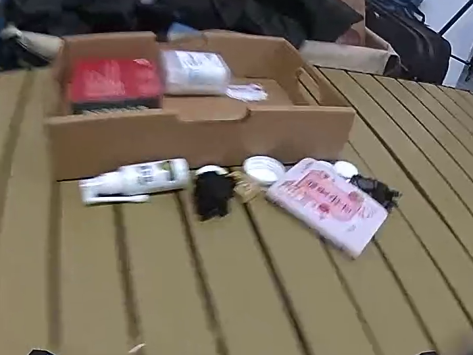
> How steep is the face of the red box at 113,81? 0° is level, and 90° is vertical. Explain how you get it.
Normal (right, down, forward): [0.17, -0.74, -0.65]
Up: [0.16, -0.76, -0.63]
Result: 1°.
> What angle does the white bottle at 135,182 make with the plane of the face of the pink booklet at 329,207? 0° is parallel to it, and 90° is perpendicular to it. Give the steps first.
Ends: right 189,169; left 81,195
Axis, left to right (right, down, forward): [0.93, -0.21, 0.30]
Other normal: [0.14, -0.69, -0.71]
Result: 3°.
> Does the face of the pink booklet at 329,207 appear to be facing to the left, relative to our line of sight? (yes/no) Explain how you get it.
Normal (right, down, forward): [0.14, -0.69, -0.71]
Result: No.
